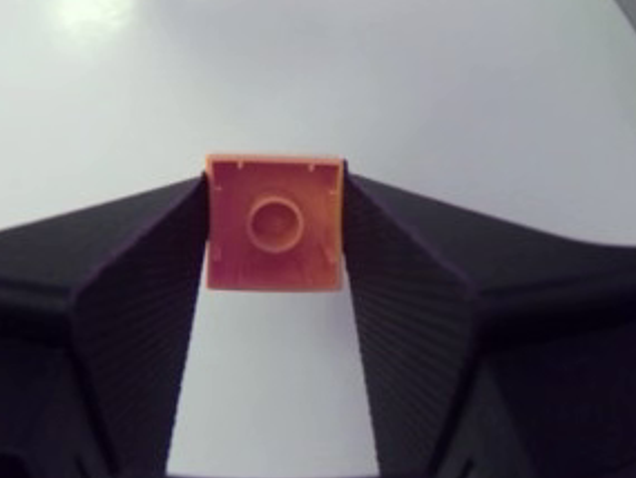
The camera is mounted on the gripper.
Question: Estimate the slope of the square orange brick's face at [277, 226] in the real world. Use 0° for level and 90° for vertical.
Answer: 14°

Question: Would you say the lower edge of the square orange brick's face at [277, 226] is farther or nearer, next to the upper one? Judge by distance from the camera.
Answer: farther

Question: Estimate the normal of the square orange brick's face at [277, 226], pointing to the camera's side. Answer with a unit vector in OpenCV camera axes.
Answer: [0.06, 0.26, -0.96]

